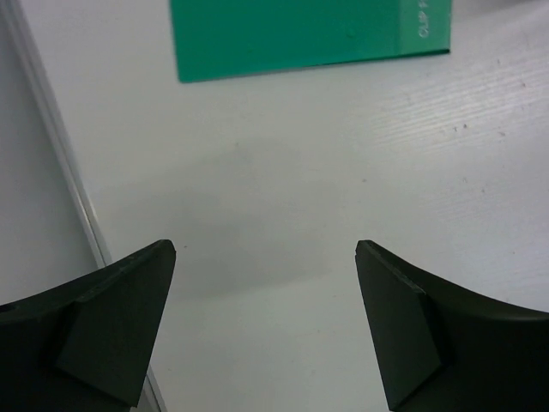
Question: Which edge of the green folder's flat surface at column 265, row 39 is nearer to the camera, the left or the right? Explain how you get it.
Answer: Normal (right, down, forward): x=-0.23, y=0.20, z=-0.95
Result: Right.

